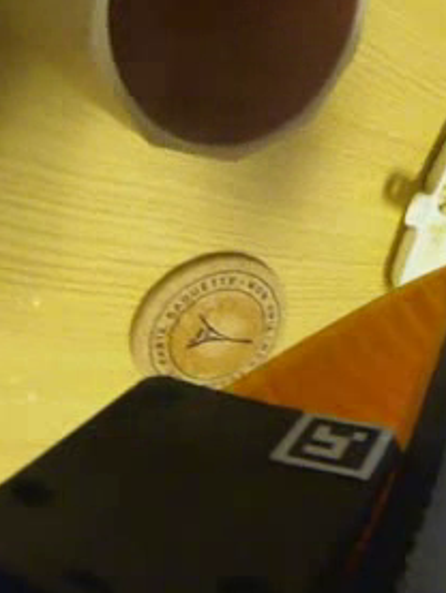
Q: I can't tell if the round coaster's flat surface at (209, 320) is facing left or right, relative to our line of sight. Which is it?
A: right
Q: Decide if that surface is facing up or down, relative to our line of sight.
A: down
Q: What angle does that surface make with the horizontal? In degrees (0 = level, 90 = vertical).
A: 8 deg
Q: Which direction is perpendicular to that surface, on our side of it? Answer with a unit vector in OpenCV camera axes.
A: [0.64, 0.29, -0.71]
